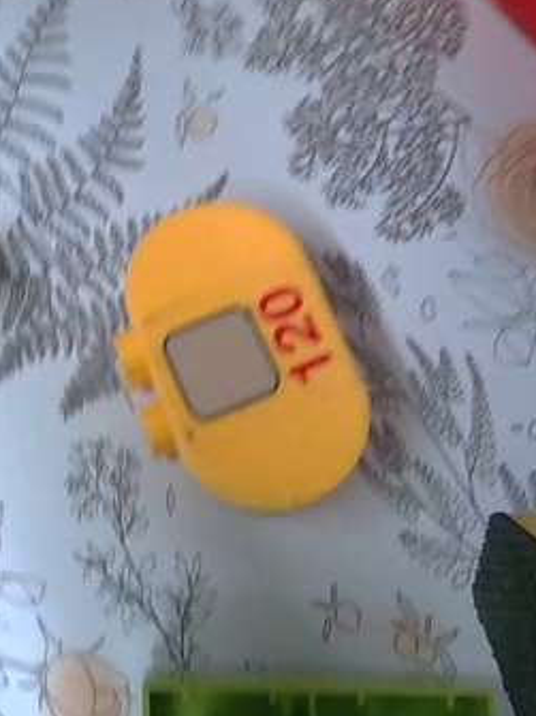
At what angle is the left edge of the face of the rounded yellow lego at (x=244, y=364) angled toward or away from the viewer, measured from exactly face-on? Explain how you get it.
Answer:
Normal (right, down, forward): [0.11, -0.20, -0.97]
Result: Toward the viewer by 5°.
